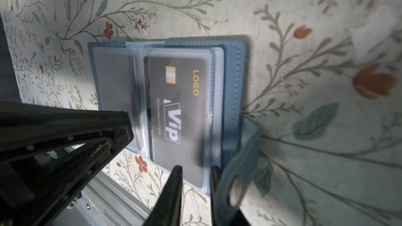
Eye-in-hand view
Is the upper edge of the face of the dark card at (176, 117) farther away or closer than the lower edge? closer
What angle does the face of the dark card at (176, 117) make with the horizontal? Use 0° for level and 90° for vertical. 0 deg
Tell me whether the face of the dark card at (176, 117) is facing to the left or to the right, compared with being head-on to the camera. left
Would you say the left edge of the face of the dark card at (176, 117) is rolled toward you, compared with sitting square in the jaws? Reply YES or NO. NO
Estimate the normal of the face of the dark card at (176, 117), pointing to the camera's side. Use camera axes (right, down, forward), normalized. [-0.51, 0.31, -0.80]
